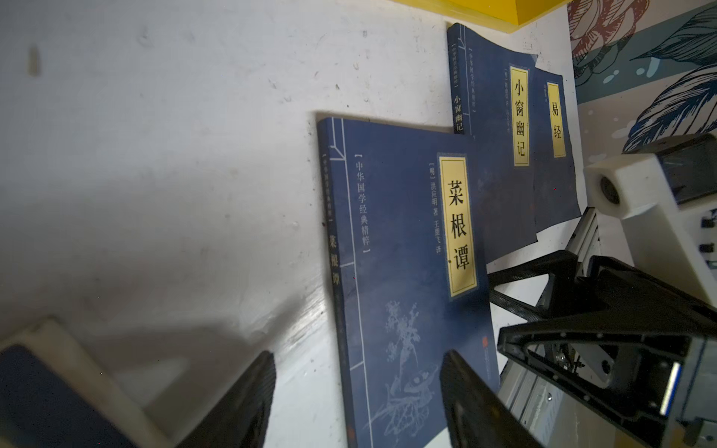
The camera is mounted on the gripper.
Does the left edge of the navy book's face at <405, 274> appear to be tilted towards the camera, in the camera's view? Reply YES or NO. YES
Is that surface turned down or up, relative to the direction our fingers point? up
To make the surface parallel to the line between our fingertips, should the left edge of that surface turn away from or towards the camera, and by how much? turn it 35° away from the camera
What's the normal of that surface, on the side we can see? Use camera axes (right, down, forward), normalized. (0.58, -0.01, -0.81)
